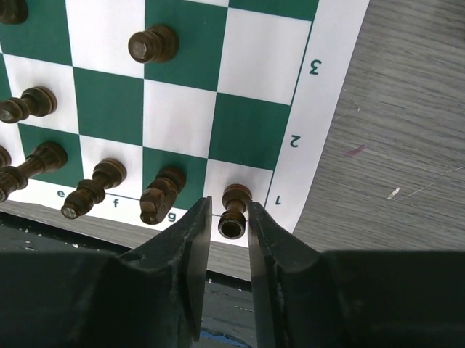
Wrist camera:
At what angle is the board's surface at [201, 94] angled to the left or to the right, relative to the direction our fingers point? 7 deg left
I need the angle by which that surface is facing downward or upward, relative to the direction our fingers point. 22 deg up
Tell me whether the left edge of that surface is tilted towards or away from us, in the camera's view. Away
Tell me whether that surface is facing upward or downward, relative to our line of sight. Down
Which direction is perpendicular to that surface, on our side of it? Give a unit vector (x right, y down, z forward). (-0.11, 0.47, -0.88)
